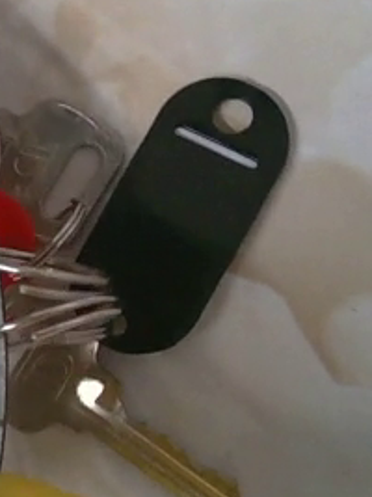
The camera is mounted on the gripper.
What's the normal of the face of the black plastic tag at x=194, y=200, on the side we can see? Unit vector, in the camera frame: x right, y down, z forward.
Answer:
[-0.11, -0.14, -0.98]
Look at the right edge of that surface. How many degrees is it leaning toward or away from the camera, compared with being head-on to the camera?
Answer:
6 degrees toward
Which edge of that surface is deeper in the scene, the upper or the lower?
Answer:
upper
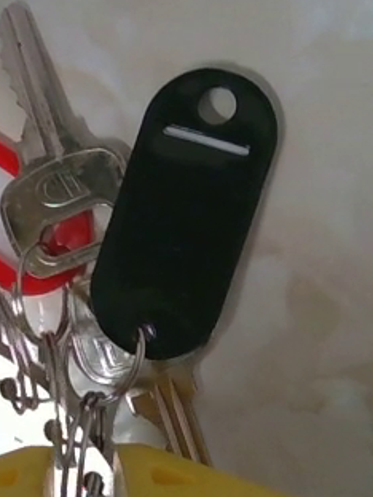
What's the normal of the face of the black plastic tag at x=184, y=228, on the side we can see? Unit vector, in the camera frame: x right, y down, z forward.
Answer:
[-0.12, -0.05, -0.99]
